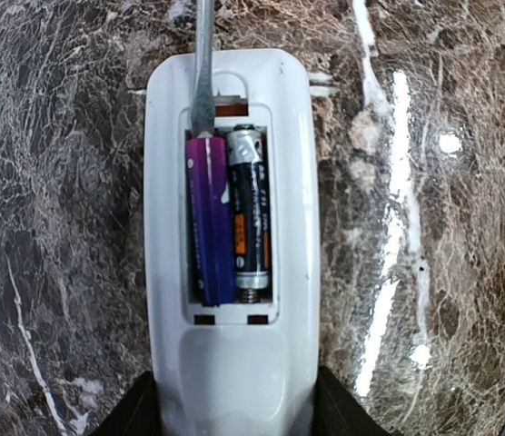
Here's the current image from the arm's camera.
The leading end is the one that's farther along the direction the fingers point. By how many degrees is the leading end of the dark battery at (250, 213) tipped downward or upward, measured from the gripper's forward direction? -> Upward by 65°.
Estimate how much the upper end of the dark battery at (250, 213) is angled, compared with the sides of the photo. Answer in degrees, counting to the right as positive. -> -3
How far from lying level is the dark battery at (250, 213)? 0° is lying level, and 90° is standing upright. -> 2°.
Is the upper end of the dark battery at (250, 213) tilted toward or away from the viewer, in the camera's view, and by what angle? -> Away from the viewer by 2°.
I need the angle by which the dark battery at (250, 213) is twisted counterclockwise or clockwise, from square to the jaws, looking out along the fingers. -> Counterclockwise by 2°.
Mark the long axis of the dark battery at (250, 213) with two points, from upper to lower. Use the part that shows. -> (244, 125) and (254, 302)
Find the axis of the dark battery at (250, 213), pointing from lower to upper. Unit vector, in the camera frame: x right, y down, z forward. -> x=-0.06, y=-1.00, z=0.01
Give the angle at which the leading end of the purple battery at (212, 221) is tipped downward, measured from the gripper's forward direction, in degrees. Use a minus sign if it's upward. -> -67
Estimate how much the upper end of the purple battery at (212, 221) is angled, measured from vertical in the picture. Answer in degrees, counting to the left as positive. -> 6
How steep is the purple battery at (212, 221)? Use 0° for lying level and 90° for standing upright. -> 1°.
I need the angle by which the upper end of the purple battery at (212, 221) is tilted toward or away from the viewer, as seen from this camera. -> Toward the viewer by 1°.
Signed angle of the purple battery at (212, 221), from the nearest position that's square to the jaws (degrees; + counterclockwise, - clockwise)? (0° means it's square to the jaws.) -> 5
